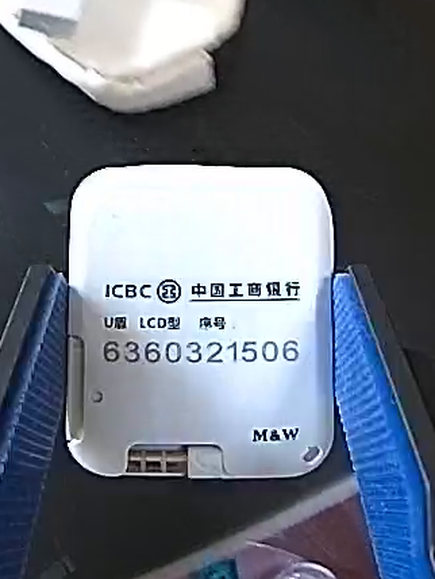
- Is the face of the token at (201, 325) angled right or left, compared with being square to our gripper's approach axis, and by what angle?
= 0 degrees.
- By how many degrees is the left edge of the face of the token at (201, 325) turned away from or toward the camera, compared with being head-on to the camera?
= Toward the camera by 1 degree.
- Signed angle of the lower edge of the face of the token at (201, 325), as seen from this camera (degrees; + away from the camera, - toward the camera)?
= -2
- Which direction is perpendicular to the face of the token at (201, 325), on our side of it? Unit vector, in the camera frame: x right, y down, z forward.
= (0.04, -0.08, -1.00)
